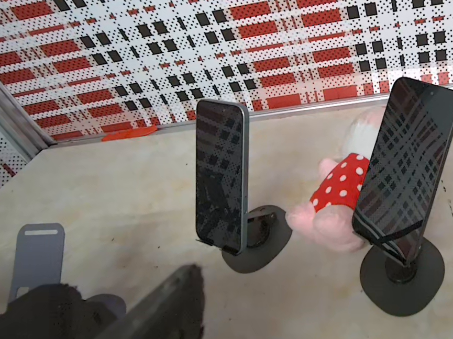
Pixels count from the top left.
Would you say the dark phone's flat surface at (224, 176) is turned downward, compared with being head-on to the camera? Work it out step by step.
Normal (right, down, forward): [-0.74, 0.23, -0.63]
Result: Yes.
